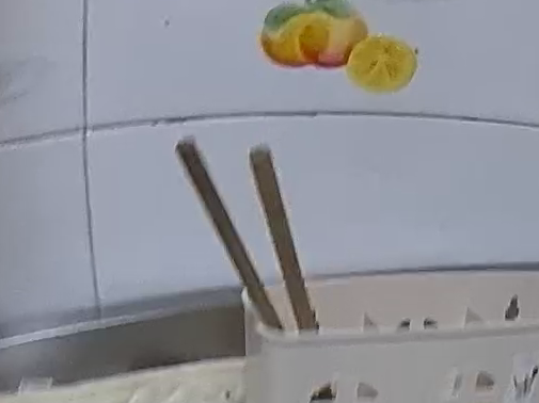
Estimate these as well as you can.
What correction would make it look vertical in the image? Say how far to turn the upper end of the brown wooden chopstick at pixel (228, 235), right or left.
turn it 26° right
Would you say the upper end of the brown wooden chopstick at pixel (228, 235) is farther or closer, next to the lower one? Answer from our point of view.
closer
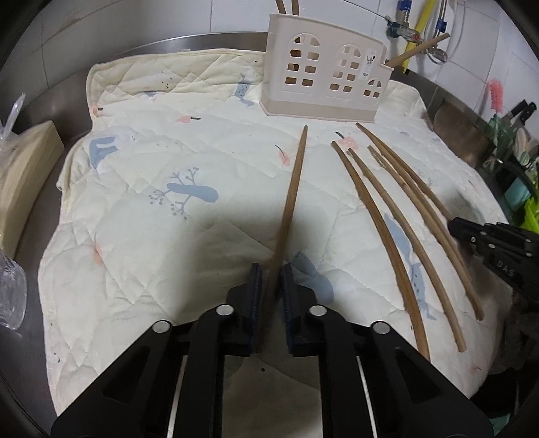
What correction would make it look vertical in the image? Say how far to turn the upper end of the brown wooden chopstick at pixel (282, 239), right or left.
turn it 13° left
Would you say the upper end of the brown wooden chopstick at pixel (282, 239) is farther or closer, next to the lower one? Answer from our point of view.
farther
